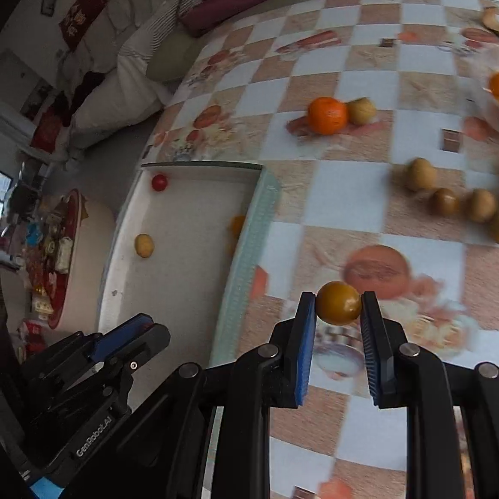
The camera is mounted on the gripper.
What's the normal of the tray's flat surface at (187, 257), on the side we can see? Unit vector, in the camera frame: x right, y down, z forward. (-0.52, -0.25, -0.82)
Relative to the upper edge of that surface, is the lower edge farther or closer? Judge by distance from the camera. closer
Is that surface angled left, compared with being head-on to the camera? yep
